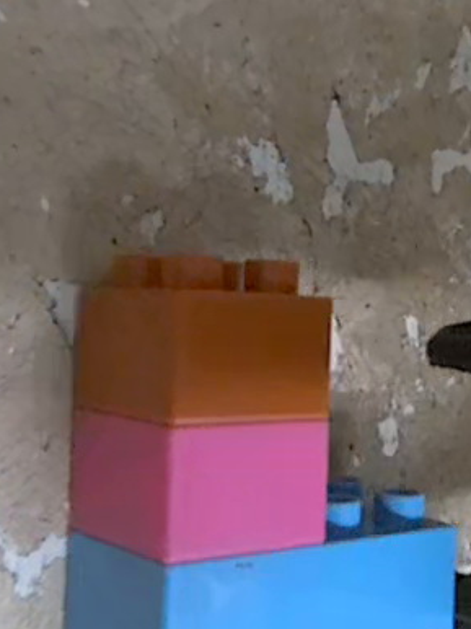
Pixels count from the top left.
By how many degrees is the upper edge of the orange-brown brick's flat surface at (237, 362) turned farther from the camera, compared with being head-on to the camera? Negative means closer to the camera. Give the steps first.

Normal (right, down, forward): [0.54, 0.02, -0.84]
Result: -4

